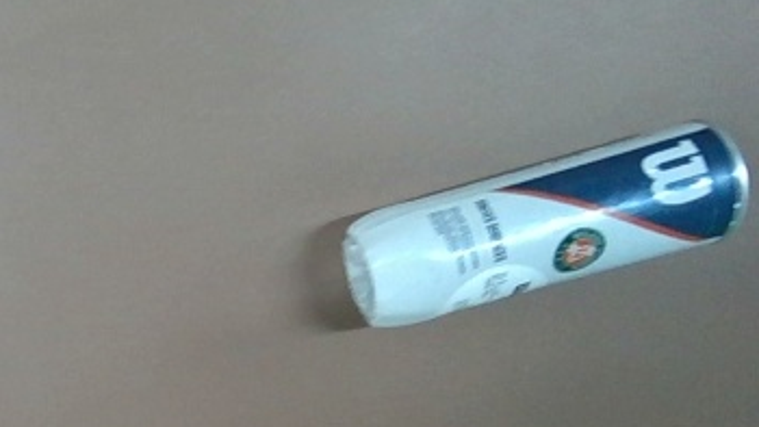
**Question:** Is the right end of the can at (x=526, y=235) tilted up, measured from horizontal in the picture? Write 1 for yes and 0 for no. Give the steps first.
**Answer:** Ends: right (x=748, y=175); left (x=348, y=282)
Result: 1

